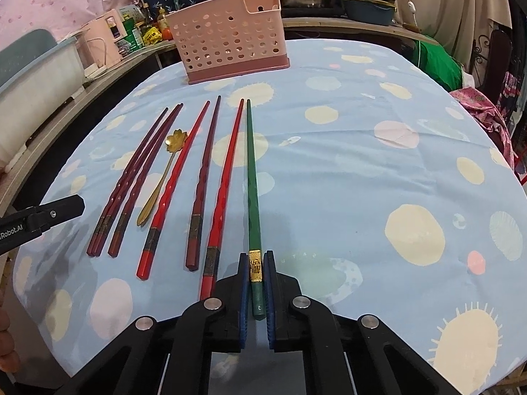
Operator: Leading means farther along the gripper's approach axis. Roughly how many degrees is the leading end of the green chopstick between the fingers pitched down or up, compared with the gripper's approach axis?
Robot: 35 deg up
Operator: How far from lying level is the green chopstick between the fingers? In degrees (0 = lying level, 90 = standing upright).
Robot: 3 deg
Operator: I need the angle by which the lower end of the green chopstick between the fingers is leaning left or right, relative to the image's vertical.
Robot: 3 deg right
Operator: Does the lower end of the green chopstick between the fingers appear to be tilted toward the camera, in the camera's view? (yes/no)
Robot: Yes
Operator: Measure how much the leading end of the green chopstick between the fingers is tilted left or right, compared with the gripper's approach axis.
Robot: 3 deg left
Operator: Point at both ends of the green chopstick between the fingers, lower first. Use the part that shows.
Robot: (258, 319) and (248, 99)
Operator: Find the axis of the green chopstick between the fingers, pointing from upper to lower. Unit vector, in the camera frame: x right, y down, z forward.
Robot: [0.07, 0.73, -0.68]
